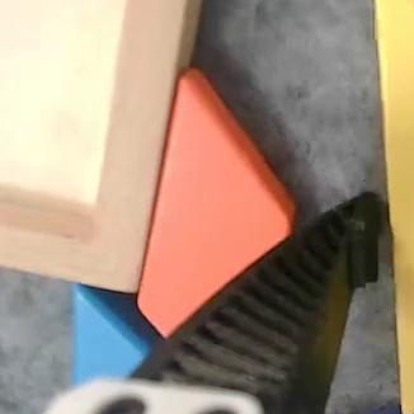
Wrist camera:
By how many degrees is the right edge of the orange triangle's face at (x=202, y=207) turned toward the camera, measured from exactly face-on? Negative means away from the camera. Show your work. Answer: Normal (right, down, forward): (-0.30, 0.43, -0.85)
Result: 20
